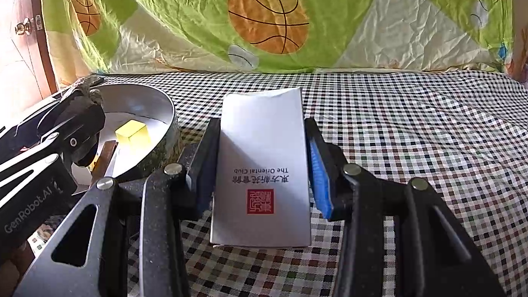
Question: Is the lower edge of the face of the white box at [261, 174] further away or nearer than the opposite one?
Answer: Nearer

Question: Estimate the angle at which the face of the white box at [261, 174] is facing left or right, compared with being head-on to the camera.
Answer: 7 deg left

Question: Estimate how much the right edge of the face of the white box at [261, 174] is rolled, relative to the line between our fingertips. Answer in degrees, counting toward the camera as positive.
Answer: 7

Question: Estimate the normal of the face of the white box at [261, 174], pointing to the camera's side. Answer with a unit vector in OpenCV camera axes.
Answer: [-0.11, -0.33, -0.94]

